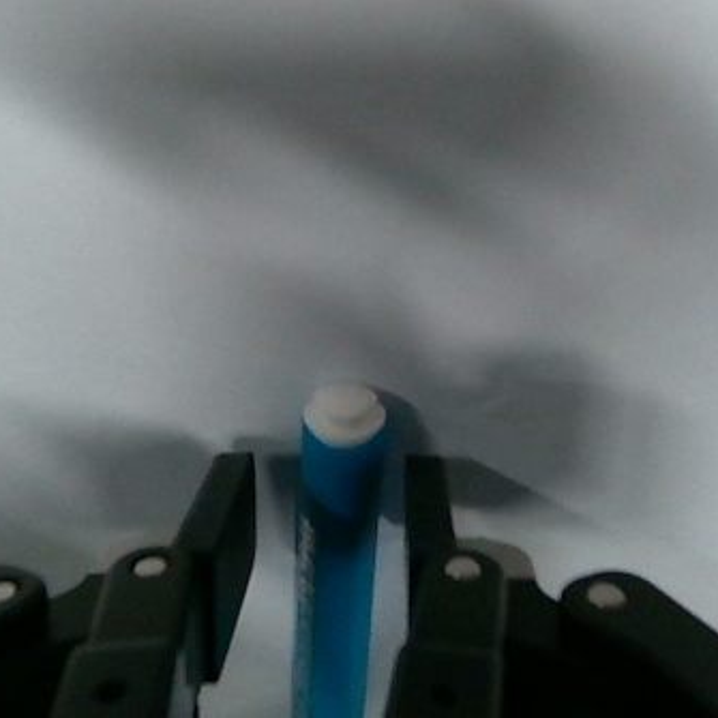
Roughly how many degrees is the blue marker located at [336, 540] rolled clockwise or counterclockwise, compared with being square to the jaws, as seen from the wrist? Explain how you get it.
Ends: lower [326, 717]; upper [345, 384]
Axis, upper to lower (right, down, forward): [-0.05, 0.90, 0.44]
Fingers: [0.03, -0.29, 0.96]
Result: Clockwise by 4°.

